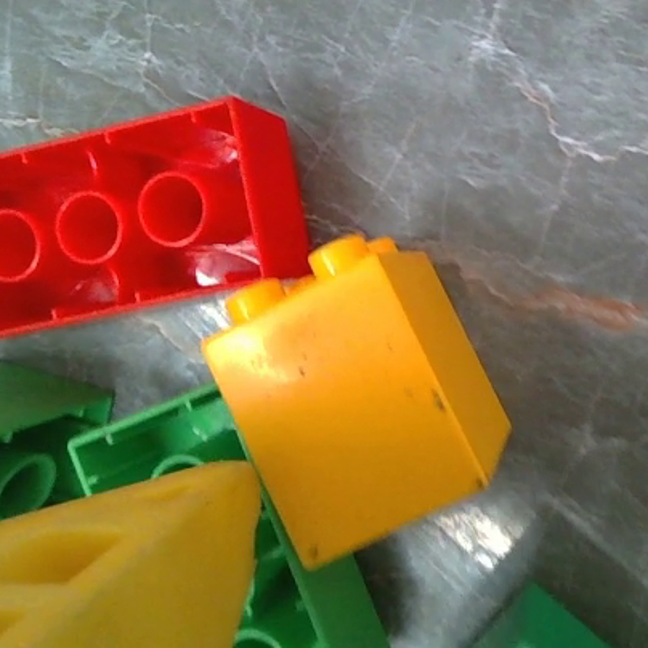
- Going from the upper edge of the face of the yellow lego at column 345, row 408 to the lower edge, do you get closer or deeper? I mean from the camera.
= Deeper.
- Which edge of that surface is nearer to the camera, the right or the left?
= The right edge.
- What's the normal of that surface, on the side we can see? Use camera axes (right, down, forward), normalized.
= (-0.40, 0.15, -0.91)
